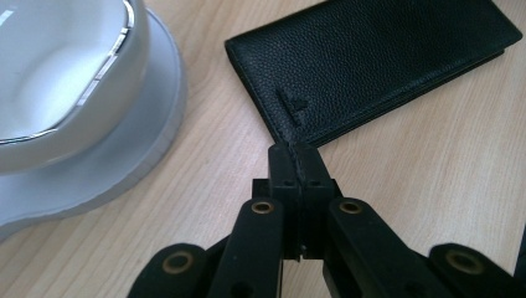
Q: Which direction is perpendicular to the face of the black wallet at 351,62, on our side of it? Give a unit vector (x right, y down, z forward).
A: x=0.03, y=-0.26, z=-0.97
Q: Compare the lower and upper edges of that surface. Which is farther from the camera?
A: upper
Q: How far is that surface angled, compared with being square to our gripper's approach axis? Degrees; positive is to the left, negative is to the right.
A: -2
